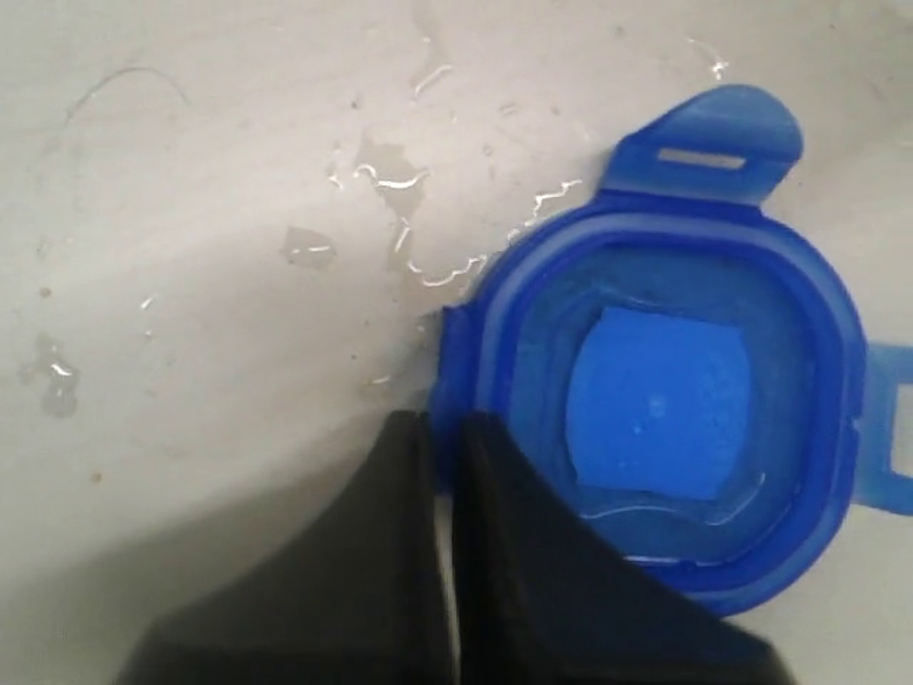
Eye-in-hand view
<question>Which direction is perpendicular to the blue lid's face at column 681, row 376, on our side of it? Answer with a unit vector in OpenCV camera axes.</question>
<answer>(0.10, 0.07, -0.99)</answer>
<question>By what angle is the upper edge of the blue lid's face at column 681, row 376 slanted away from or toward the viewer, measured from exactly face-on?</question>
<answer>toward by 7 deg</answer>
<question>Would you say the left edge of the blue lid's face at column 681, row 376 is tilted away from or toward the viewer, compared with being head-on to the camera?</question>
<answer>toward</answer>
